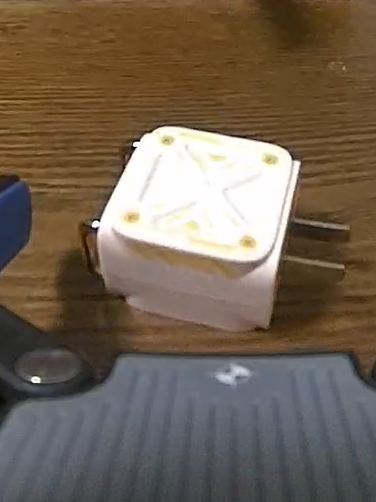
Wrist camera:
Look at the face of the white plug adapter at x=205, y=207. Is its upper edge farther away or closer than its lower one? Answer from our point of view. Farther away
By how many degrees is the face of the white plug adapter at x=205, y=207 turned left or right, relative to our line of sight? 0 degrees
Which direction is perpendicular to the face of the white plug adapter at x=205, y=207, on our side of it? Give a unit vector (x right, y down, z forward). x=-0.02, y=-0.58, z=-0.81
